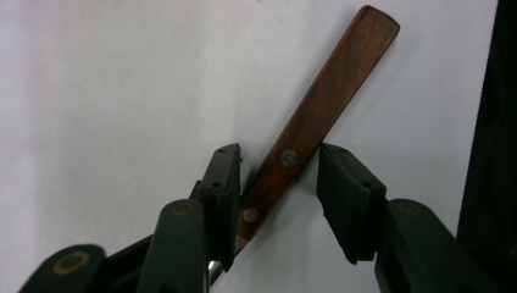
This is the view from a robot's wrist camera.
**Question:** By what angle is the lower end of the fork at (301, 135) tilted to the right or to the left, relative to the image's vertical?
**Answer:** 33 degrees left

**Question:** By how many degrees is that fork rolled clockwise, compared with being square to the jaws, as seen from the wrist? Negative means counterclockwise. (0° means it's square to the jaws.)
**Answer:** 32

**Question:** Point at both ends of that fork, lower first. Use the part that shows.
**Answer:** (229, 245) and (382, 11)

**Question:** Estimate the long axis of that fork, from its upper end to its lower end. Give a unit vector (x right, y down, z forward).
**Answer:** (-0.53, 0.84, 0.14)

